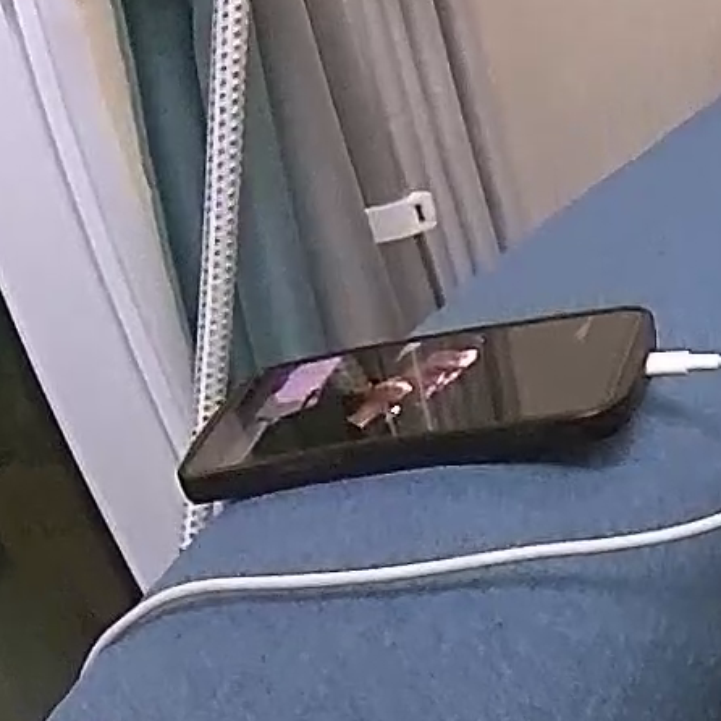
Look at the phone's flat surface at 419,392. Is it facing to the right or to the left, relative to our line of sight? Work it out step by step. Normal (right, down, forward): x=-0.31, y=-0.86, z=-0.39
Result: Left.
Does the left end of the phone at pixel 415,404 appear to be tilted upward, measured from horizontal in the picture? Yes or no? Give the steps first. Ends: left 176,455; right 658,368
Result: No.
